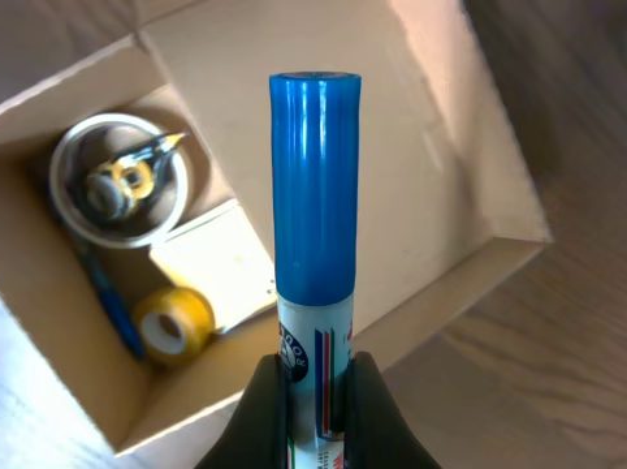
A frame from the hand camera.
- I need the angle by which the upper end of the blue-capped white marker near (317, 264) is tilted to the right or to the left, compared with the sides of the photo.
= right by 1°
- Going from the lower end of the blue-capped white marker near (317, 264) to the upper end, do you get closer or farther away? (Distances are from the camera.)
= closer
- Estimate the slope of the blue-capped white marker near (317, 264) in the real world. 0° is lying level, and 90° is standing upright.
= 6°
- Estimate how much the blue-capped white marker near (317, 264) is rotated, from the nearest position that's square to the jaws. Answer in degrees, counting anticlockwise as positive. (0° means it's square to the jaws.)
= -1
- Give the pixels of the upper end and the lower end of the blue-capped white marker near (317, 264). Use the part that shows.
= (322, 72) and (312, 468)
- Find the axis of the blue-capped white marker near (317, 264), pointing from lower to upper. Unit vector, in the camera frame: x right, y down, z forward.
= (0.02, -0.95, -0.31)
